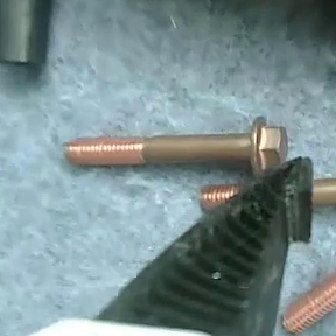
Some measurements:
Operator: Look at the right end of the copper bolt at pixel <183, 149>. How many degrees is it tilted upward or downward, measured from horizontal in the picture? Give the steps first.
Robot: Ends: right <287, 145>; left <65, 154>
Result: Upward by 2 deg.
